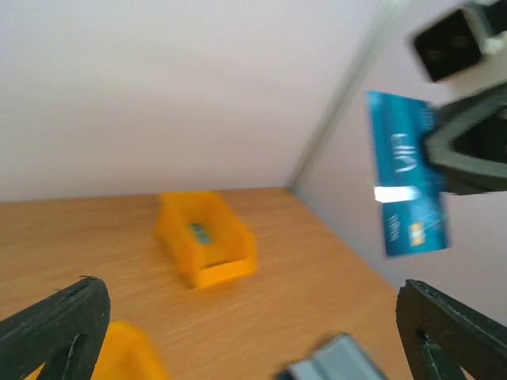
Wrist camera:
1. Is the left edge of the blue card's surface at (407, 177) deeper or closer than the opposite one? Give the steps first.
Normal (right, down, forward): (0.36, -0.14, -0.92)
Result: Closer.
